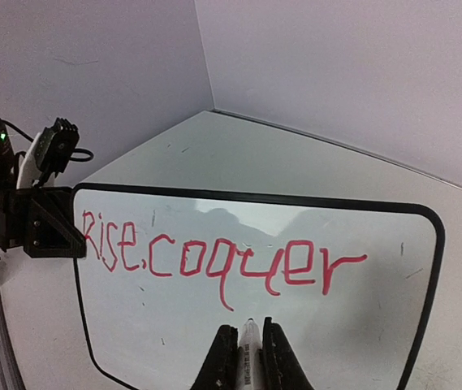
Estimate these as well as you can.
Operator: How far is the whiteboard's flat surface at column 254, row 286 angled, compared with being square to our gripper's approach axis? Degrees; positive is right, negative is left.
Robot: -21
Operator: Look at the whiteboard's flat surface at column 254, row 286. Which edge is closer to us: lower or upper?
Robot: Upper.
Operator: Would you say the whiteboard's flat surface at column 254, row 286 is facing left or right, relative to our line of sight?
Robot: Left.
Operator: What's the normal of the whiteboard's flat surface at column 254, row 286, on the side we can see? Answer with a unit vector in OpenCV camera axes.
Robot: [-0.39, 0.07, -0.92]
